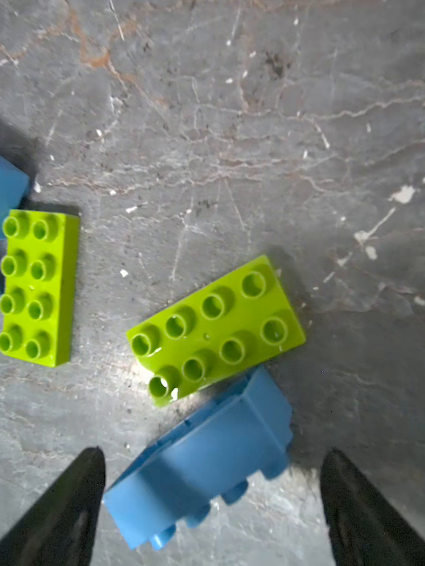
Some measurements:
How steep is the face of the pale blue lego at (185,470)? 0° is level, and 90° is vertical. 2°
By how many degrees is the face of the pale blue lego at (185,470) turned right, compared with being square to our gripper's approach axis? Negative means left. -20
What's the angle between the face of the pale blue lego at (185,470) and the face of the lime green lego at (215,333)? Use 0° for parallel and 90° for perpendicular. 1°
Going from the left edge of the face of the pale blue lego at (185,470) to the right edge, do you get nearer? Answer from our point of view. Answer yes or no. yes
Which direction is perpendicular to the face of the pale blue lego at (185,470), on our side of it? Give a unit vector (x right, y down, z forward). [-0.30, 0.01, -0.95]
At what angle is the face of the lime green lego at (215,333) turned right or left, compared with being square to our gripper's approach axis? left by 21°
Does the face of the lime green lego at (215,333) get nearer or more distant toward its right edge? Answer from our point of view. nearer
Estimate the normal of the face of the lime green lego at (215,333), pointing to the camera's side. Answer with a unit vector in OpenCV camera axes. [-0.31, 0.02, -0.95]
